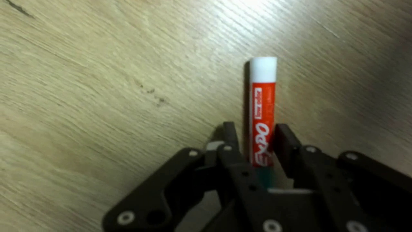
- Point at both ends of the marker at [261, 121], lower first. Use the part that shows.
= [260, 187] and [263, 57]
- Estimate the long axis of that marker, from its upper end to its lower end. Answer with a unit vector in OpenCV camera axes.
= x=0.03, y=0.98, z=0.18
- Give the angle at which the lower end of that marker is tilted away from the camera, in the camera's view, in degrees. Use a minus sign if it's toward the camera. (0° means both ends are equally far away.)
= 13
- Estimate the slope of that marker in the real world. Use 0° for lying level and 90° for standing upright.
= 1 degree.
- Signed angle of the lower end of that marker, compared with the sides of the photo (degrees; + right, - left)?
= -1
